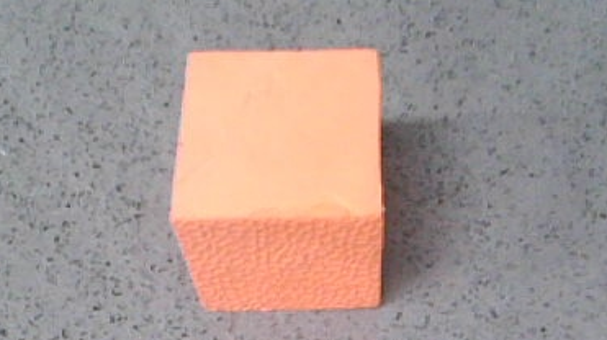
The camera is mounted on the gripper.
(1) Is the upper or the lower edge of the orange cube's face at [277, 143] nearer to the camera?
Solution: Lower.
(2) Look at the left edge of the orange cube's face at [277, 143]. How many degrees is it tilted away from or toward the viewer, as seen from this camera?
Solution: Away by 5 degrees.
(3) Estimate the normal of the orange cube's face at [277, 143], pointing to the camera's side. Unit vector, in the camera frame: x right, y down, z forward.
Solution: (-0.05, -0.58, -0.81)
